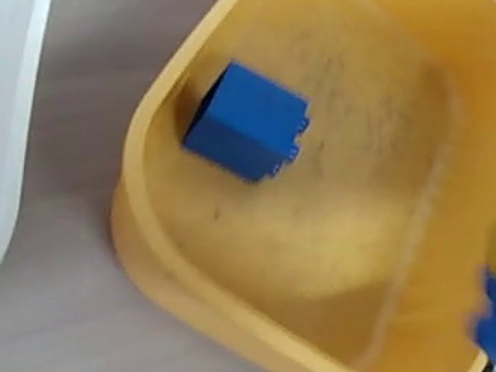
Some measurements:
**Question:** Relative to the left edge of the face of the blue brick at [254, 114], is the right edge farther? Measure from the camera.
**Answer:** yes

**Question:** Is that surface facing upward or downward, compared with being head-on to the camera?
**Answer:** upward

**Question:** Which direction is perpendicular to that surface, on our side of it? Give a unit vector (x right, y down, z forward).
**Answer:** [0.42, -0.28, -0.86]

